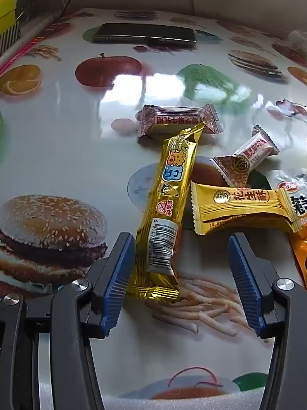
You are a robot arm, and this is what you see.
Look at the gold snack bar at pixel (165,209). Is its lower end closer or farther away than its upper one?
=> Closer.
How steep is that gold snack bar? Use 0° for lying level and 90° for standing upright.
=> 2°.
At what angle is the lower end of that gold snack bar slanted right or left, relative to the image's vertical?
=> 13° left.
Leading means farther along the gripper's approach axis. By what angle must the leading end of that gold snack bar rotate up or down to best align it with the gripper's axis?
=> Turn it 40° down.
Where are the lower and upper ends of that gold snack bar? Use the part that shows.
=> (144,299) and (186,118)
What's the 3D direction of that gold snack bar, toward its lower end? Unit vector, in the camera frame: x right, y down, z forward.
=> x=-0.23, y=0.87, z=-0.44
